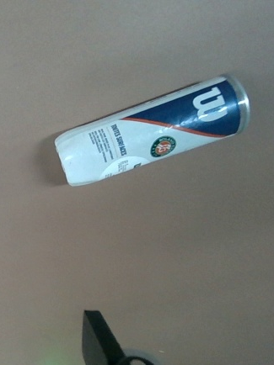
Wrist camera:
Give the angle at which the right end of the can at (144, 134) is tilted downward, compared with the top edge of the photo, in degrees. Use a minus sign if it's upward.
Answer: -20
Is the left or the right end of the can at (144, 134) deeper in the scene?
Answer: The right end
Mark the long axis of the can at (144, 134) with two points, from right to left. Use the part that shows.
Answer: (247, 97) and (61, 164)
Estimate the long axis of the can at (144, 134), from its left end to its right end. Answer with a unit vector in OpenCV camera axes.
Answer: (0.93, -0.32, 0.19)
